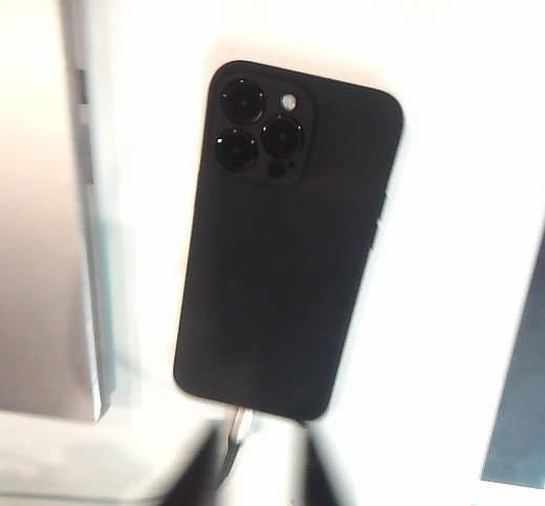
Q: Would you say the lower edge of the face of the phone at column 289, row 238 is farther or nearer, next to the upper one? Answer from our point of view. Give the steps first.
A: Normal (right, down, forward): x=-0.16, y=0.35, z=-0.92
Result: Farther
